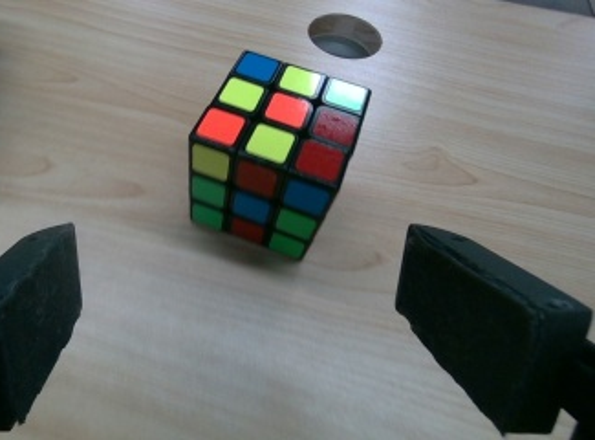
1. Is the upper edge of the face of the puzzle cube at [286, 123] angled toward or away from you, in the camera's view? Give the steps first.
Normal (right, down, forward): x=0.22, y=-0.49, z=-0.85
Result: away from me
